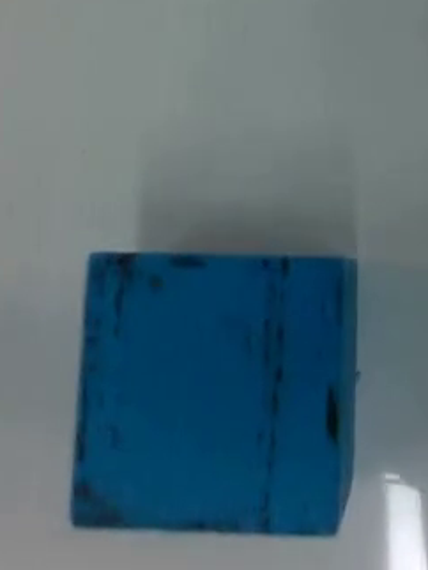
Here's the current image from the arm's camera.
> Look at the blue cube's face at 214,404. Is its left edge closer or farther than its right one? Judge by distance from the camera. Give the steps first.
Normal (right, down, forward): x=-0.18, y=-0.02, z=-0.98
Result: farther
